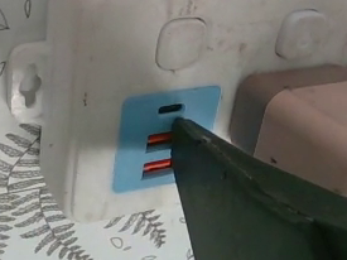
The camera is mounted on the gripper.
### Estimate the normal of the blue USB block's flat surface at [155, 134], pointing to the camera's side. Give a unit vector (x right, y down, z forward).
x=0.49, y=0.53, z=-0.69

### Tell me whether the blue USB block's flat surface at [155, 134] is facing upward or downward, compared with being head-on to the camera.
Down

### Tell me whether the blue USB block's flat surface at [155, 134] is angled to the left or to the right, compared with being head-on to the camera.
Right

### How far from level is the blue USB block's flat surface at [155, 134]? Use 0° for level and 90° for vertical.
2°

